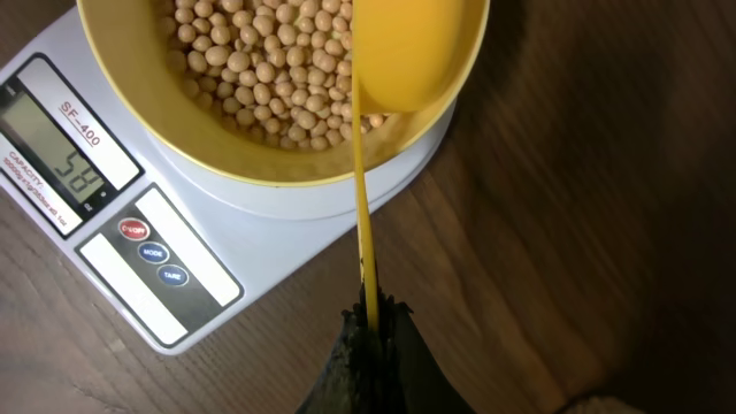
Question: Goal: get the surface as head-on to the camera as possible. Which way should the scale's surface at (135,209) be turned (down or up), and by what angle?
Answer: turn it 14° up

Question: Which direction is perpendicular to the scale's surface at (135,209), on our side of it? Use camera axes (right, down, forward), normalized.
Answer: [-0.02, 0.20, -0.98]

